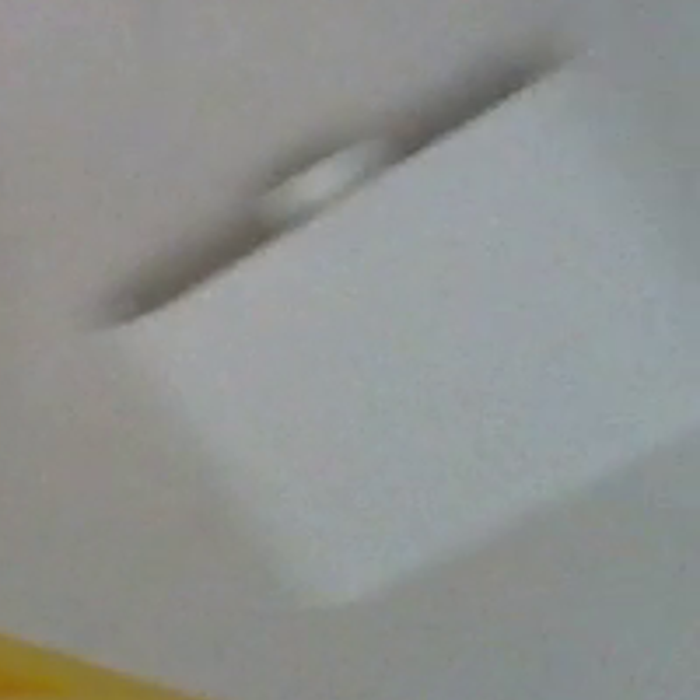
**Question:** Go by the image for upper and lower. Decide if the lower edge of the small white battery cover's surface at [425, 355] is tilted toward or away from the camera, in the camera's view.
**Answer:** Away from the camera.

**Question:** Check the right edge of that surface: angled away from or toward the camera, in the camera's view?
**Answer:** Away from the camera.

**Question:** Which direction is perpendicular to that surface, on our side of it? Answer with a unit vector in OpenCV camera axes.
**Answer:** (0.33, 0.27, -0.90)

